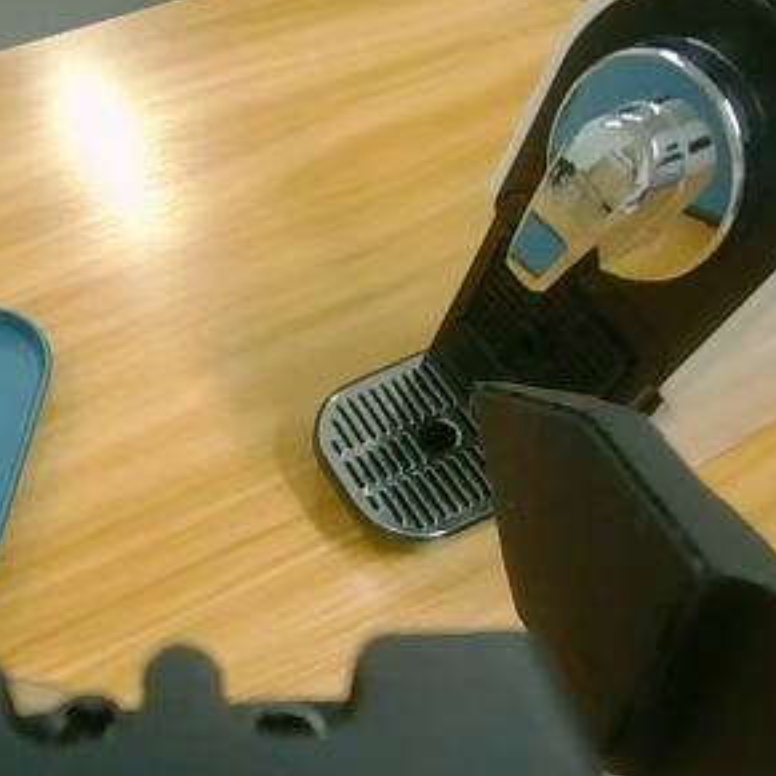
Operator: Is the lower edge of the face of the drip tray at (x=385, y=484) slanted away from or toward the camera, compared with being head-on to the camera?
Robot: Toward
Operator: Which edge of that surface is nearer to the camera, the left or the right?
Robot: Left
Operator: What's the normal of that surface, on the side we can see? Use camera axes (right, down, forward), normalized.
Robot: (0.26, -0.52, -0.81)
